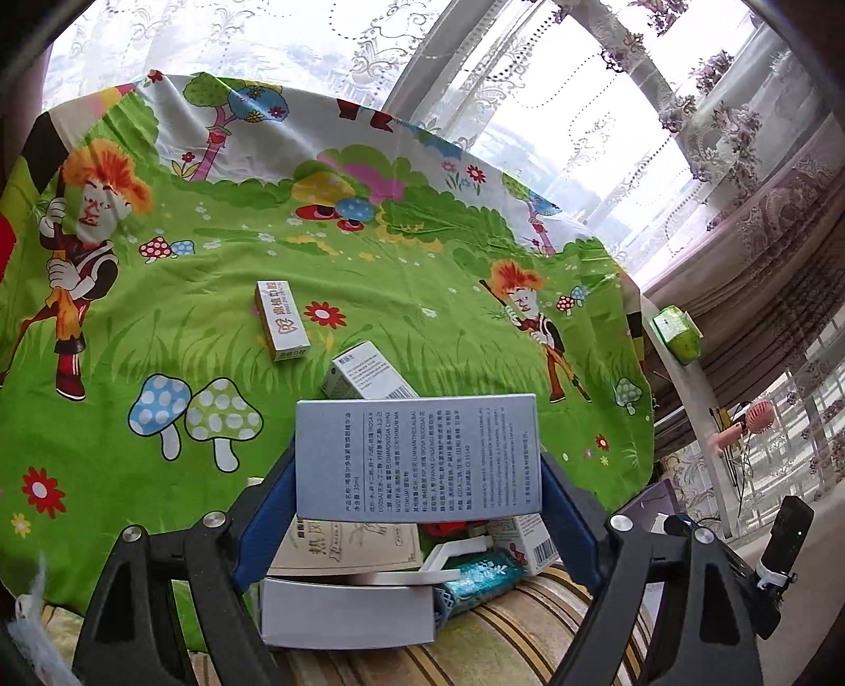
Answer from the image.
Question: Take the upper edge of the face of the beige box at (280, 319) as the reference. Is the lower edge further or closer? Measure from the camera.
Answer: closer

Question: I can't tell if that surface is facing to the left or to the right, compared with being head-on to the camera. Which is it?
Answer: right

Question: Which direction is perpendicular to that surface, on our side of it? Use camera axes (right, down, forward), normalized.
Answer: [0.46, -0.59, -0.67]

